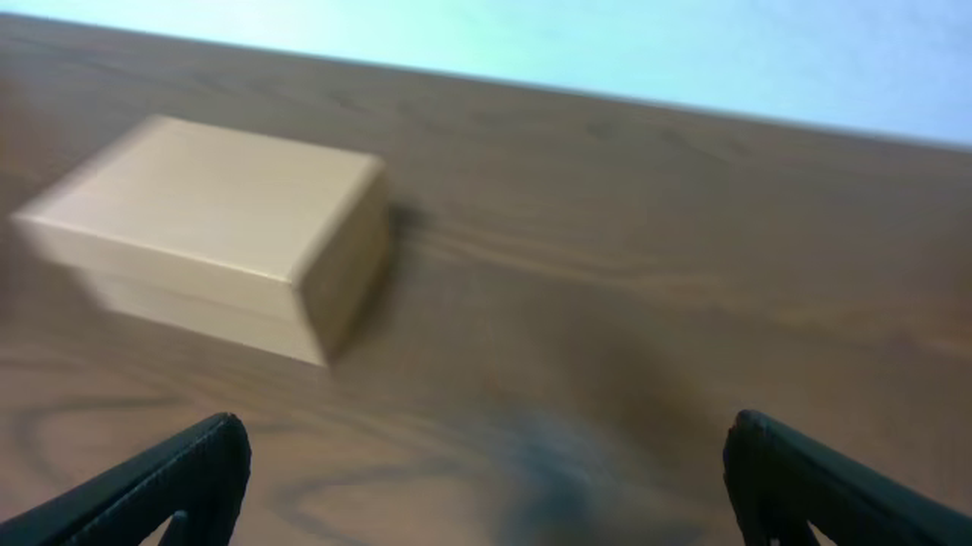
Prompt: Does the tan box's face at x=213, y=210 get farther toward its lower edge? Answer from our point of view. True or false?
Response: False.

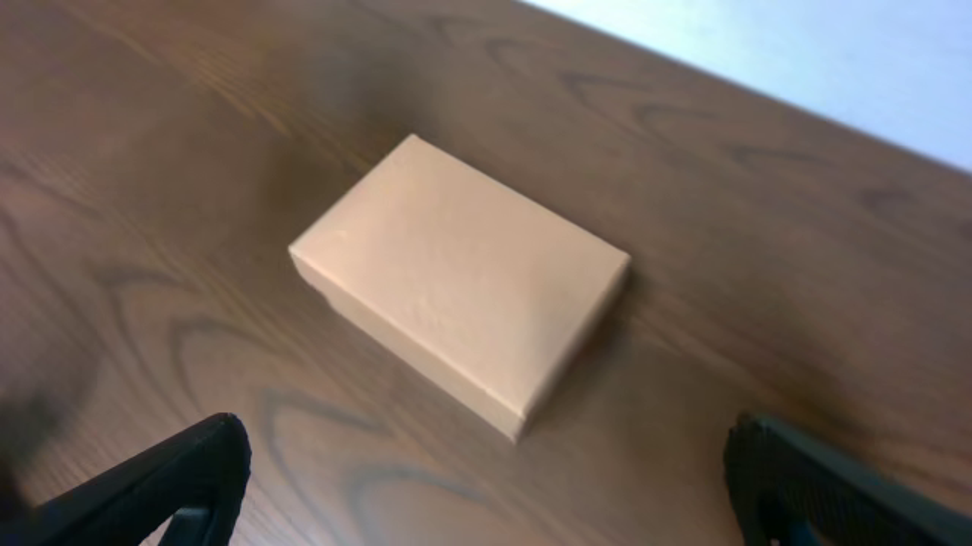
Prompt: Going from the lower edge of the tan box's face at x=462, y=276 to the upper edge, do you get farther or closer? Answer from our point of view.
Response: Farther.

